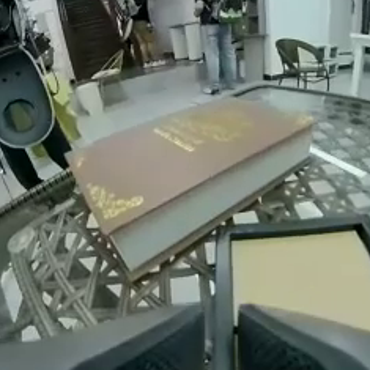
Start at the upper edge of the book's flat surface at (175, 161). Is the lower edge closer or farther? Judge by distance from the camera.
closer
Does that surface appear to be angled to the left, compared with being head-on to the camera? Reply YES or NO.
YES
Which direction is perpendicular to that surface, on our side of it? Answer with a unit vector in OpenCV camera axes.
x=-0.18, y=-0.81, z=-0.57
